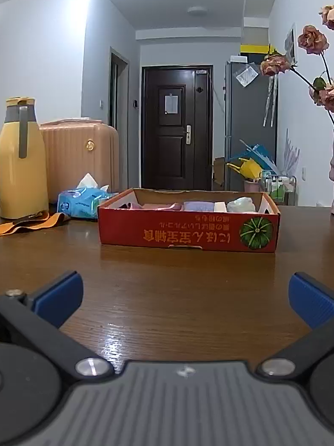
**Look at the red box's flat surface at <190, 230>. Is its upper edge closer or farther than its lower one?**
closer

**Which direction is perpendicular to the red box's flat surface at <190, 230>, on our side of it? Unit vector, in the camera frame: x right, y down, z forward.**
[-0.18, 0.30, -0.94]

